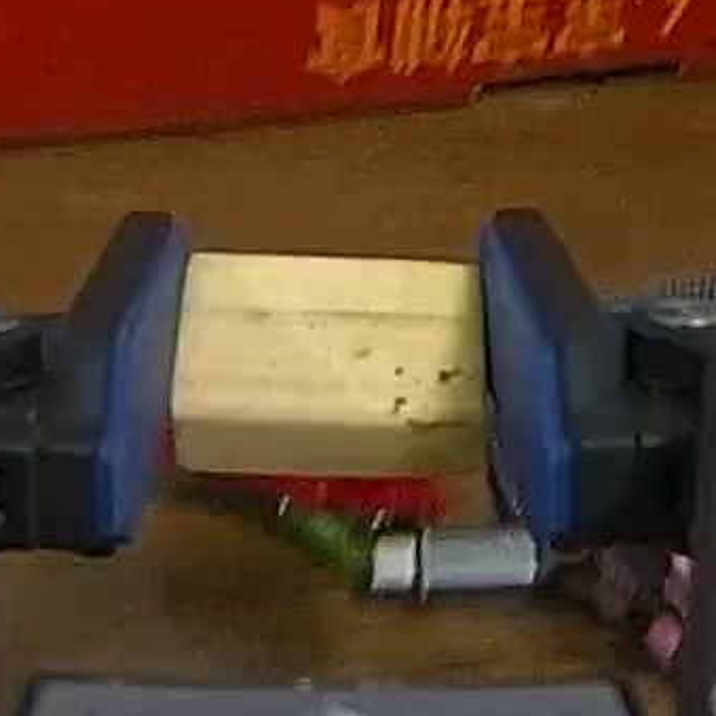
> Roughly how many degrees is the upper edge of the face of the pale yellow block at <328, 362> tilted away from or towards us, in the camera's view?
31 degrees away from us
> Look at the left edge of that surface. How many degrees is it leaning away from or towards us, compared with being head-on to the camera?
4 degrees towards us
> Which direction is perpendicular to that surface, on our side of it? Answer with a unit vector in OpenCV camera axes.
(0.07, -0.52, -0.85)
